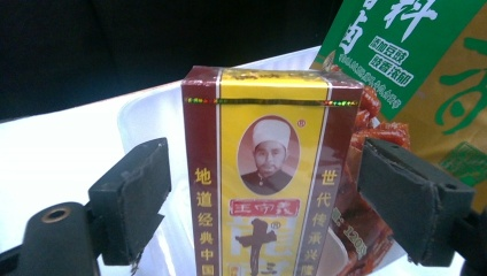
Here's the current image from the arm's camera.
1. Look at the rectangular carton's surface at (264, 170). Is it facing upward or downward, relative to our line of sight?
Downward.
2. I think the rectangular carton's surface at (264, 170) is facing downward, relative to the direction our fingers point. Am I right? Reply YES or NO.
YES
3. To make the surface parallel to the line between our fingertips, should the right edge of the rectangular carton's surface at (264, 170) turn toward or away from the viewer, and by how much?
Turn it toward the viewer by 1 degree.
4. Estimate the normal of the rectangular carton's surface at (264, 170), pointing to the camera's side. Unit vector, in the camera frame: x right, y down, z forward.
[0.02, 0.45, -0.89]
